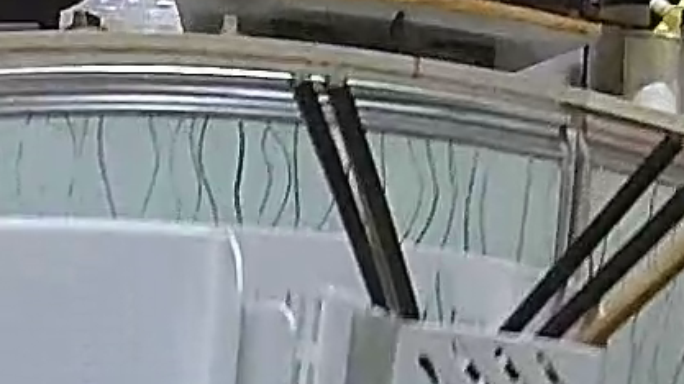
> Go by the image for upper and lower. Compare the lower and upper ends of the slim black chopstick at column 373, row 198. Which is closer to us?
upper
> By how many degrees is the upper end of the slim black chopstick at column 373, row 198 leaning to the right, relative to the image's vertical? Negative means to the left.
-18
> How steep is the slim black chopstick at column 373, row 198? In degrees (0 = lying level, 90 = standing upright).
56 degrees
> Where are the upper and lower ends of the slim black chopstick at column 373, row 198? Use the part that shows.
column 333, row 79 and column 409, row 320
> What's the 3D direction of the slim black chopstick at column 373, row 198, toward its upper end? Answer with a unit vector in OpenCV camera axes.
[-0.25, -0.87, -0.43]
